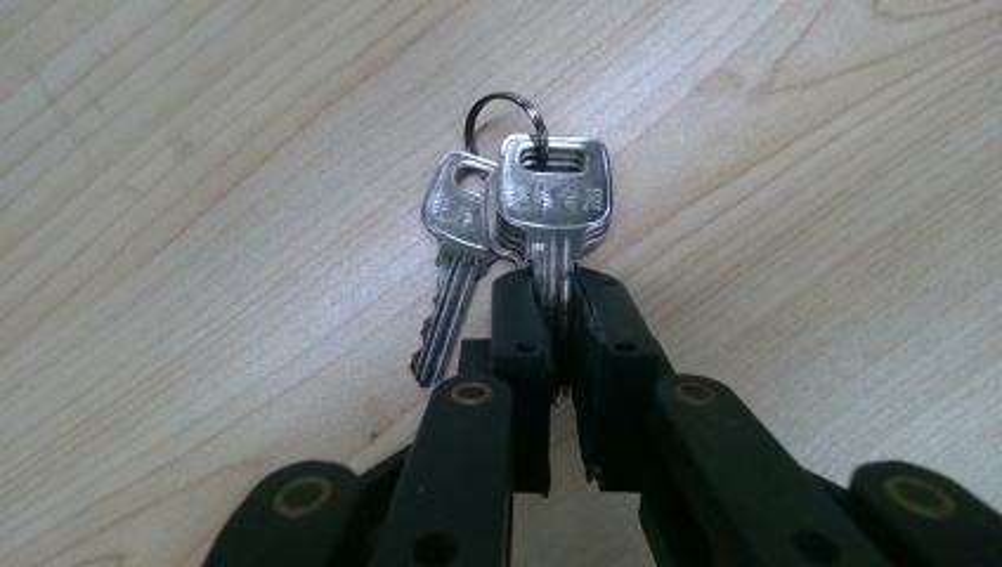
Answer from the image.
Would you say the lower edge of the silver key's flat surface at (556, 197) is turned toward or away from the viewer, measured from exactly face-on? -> Toward.
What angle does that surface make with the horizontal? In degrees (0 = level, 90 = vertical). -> 7°.
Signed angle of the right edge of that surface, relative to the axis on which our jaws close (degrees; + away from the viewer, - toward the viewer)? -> -1
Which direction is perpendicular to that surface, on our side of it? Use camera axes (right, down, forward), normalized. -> (-0.02, -0.13, -0.99)
